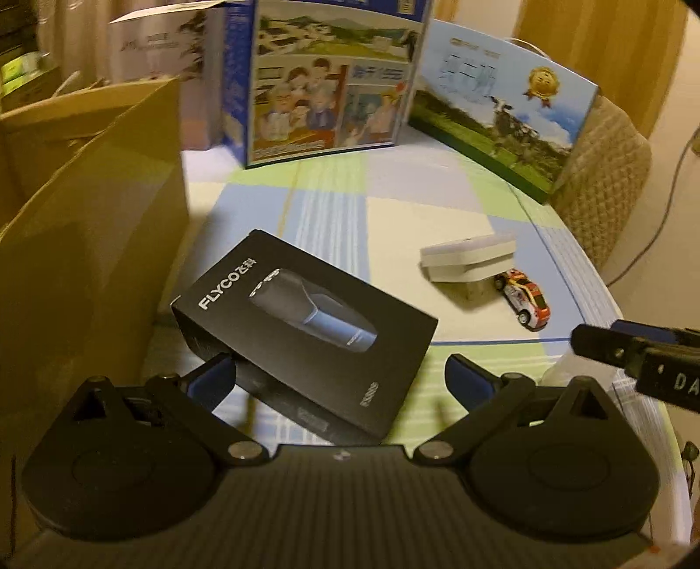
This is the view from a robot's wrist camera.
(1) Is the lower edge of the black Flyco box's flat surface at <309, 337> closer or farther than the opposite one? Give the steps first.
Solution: Normal (right, down, forward): [0.18, -0.63, -0.76]
Result: Closer
